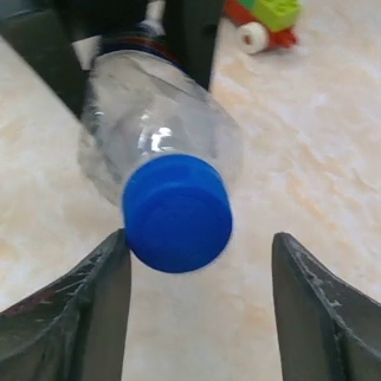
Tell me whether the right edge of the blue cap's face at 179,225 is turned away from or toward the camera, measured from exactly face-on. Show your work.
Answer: Normal (right, down, forward): (0.19, 0.41, -0.89)
Result: away from the camera
